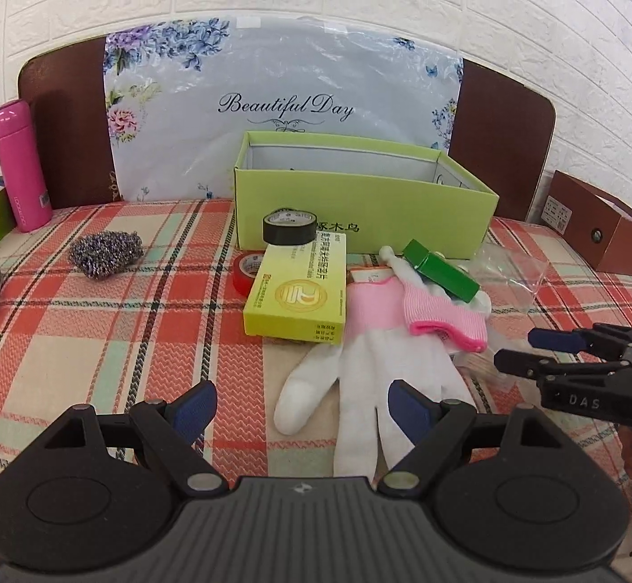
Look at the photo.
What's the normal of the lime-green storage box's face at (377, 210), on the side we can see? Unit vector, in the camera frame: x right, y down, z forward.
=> (0.11, 0.67, -0.74)
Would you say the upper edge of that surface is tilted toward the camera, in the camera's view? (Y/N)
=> Y
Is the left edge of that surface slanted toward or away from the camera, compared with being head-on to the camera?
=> Toward
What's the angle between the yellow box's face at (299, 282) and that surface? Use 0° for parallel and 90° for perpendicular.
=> 87°
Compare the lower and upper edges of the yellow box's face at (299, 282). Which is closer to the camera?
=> Lower
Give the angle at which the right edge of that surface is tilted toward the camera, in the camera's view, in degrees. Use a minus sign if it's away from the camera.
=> -4
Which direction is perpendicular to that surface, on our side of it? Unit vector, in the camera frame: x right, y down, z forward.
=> (0.08, -0.77, -0.63)
